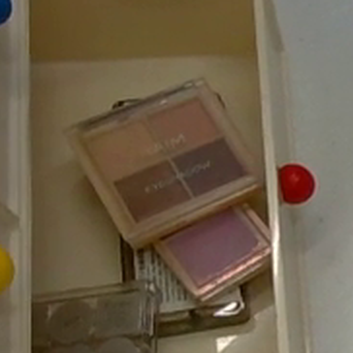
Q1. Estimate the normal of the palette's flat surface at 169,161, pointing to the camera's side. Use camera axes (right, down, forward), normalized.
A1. [-0.23, -0.53, -0.81]

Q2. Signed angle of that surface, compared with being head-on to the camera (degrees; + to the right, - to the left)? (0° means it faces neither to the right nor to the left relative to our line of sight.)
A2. -16

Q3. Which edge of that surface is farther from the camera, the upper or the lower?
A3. The upper edge.

